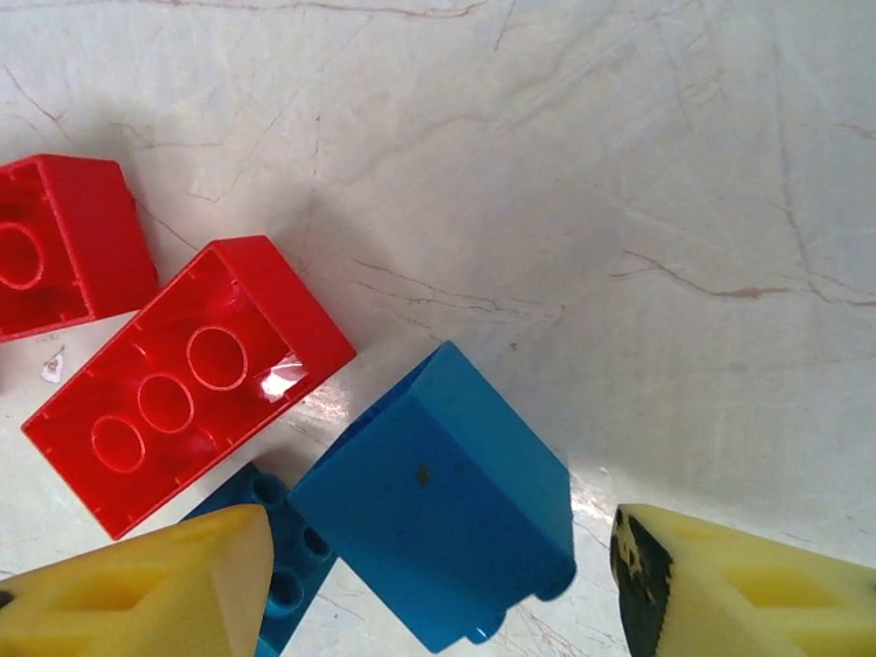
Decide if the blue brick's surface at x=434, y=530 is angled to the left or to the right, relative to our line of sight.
to the left
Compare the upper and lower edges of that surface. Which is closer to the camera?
the upper edge
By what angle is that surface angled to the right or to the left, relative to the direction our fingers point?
to the left by 11°
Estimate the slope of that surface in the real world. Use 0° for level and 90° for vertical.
1°
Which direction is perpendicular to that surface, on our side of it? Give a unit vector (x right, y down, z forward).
(-0.19, 0.23, -0.95)
